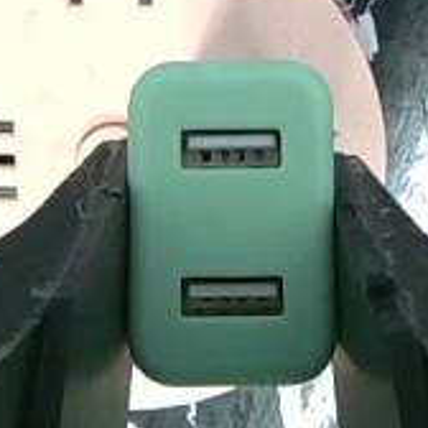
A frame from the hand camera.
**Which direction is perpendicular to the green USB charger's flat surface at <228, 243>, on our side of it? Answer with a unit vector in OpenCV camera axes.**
(-0.06, 0.05, -1.00)

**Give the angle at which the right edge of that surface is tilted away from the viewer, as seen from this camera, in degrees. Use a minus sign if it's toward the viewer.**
-3

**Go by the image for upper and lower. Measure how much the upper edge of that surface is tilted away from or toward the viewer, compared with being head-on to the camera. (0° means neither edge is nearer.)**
Toward the viewer by 5°

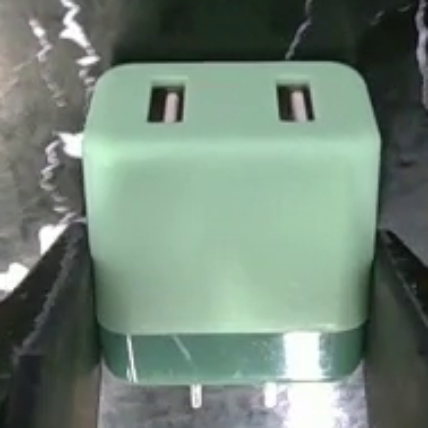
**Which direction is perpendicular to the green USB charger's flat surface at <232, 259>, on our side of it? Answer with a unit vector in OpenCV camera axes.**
(-0.05, 0.46, -0.89)

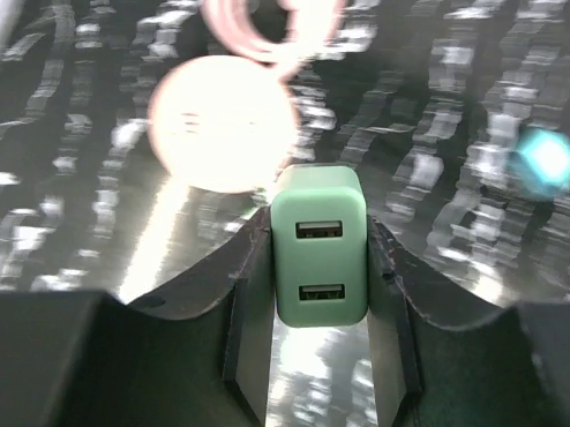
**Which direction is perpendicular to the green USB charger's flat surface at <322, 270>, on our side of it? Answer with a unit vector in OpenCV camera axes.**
(-0.09, 0.18, -0.98)

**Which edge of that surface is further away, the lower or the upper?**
The lower edge

